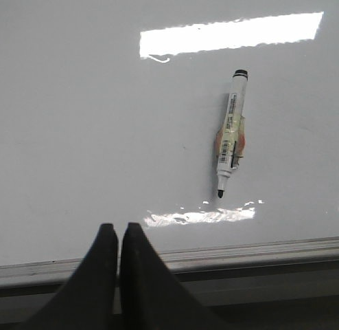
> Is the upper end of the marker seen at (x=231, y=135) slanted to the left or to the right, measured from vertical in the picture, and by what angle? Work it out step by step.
Ends: upper (x=241, y=69); lower (x=221, y=197)
Result: 9 degrees right
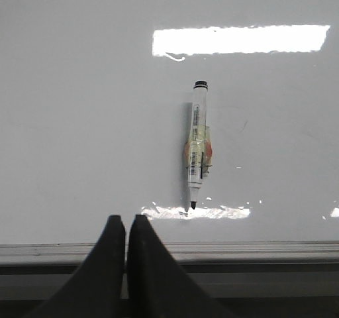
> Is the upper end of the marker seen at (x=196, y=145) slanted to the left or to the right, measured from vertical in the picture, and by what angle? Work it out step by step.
Ends: upper (x=200, y=81); lower (x=193, y=209)
Result: 3 degrees right
